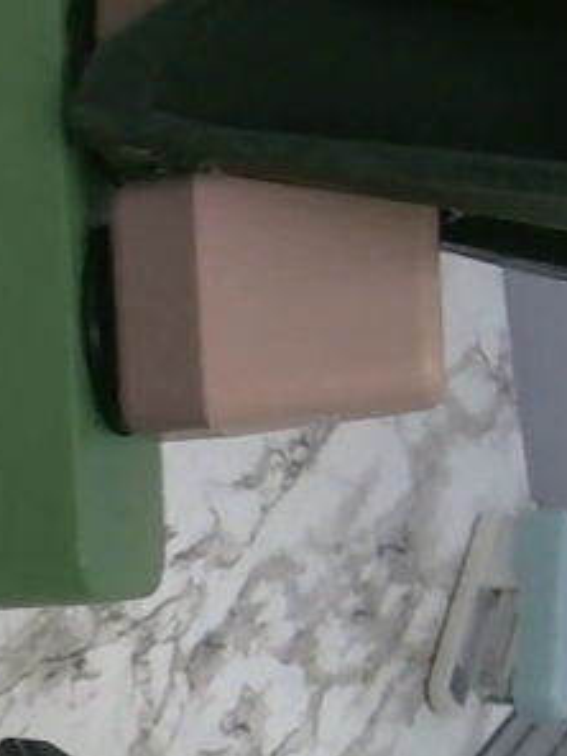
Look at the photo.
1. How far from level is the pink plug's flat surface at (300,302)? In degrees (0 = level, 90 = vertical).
59 deg
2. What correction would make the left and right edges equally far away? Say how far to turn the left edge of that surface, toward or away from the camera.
Turn it away from the camera by 2 deg
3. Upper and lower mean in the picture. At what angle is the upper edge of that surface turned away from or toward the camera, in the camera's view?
Away from the camera by 8 deg
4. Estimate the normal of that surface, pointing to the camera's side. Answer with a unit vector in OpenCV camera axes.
(0.03, -0.08, -1.00)
